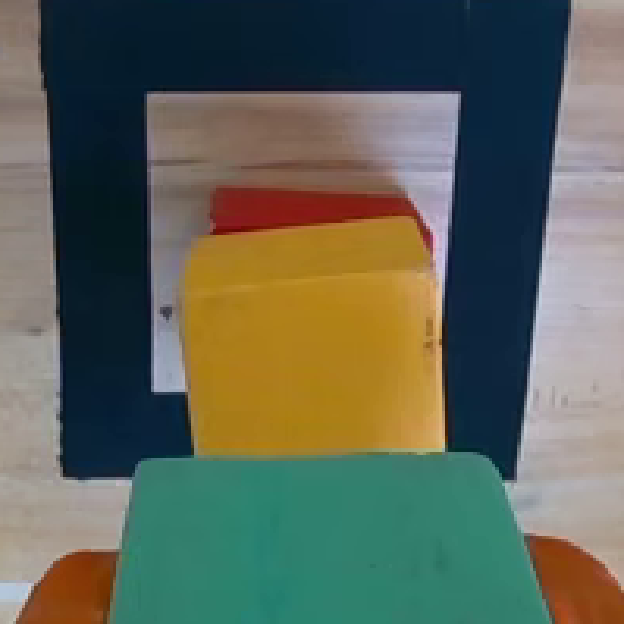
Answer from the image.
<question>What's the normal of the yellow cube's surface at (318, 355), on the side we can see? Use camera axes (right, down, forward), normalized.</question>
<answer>[0.01, 0.25, -0.97]</answer>
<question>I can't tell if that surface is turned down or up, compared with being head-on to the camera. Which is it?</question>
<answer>down</answer>
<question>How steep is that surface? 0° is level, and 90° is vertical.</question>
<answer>2°</answer>
